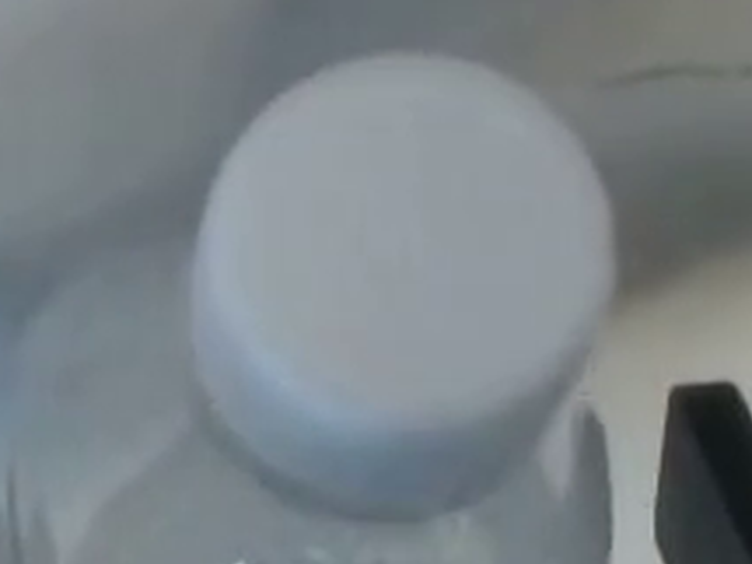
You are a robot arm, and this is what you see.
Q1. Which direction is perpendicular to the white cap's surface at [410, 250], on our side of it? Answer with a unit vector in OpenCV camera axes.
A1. (0.09, -0.36, -0.93)

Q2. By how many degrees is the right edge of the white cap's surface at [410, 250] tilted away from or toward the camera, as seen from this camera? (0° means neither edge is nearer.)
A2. 6 degrees away

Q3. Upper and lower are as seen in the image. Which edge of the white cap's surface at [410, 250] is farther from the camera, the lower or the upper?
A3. Upper

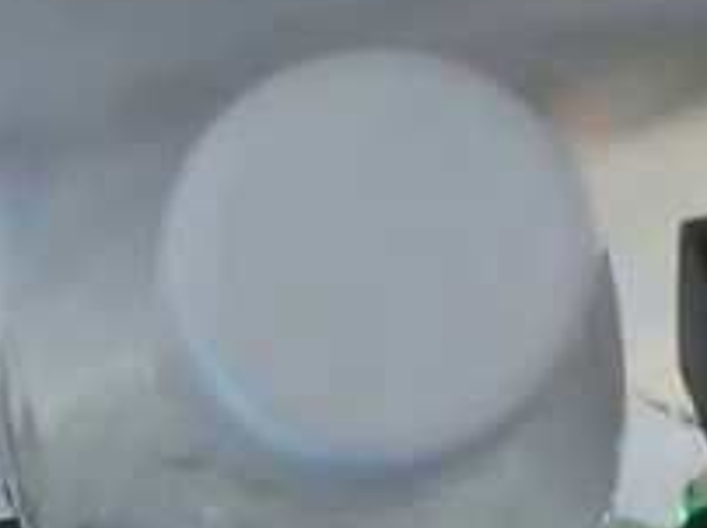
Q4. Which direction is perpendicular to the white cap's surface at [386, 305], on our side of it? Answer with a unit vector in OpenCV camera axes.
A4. (0.05, -0.19, -0.98)

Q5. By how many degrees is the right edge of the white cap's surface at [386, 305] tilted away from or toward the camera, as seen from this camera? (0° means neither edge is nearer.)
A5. 4 degrees away

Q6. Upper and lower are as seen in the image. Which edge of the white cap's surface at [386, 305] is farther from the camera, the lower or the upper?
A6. Upper

